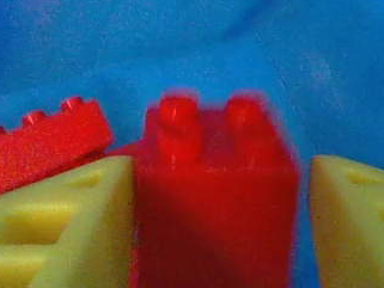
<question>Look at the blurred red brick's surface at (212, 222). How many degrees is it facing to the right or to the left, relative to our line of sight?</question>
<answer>0°</answer>
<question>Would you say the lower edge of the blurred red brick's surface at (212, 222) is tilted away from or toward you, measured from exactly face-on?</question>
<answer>away from me</answer>
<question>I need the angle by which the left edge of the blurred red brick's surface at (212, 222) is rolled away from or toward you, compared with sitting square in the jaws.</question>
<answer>1° toward me</answer>
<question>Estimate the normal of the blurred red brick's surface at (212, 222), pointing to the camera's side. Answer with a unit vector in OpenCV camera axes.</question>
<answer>x=-0.03, y=0.50, z=-0.87</answer>
